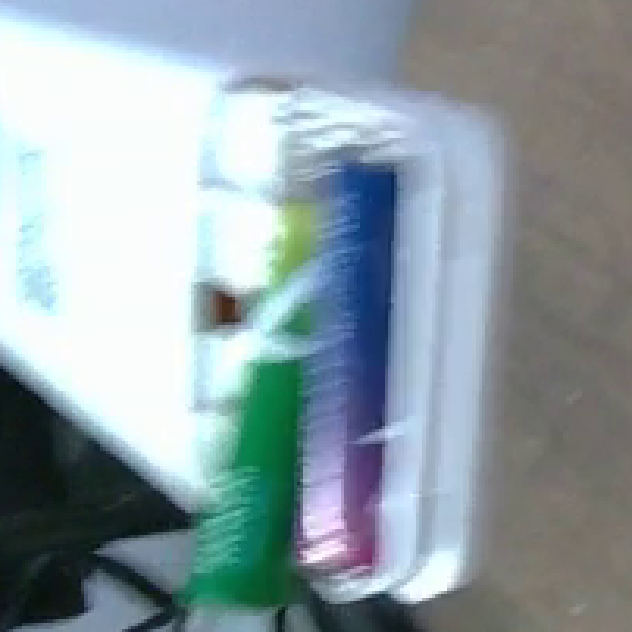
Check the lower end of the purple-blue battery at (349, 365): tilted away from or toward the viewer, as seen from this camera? away from the viewer
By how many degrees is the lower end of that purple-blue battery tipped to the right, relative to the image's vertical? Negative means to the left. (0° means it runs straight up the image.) -4
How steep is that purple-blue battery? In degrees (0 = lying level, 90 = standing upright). 8°
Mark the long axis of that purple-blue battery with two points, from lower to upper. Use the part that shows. (334, 574) and (365, 159)
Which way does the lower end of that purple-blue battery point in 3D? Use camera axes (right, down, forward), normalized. (-0.06, 0.98, 0.21)
